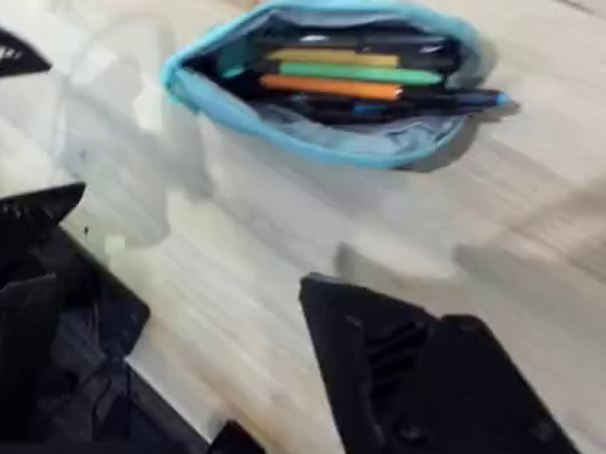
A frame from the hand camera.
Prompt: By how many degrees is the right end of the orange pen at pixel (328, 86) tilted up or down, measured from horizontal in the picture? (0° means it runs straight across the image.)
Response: Down by 5 deg

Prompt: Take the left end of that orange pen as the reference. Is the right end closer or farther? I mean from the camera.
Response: Closer

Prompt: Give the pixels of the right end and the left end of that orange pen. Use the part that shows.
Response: (401, 92) and (260, 80)

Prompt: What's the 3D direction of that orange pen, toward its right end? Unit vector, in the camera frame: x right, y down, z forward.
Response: [0.84, 0.25, -0.48]

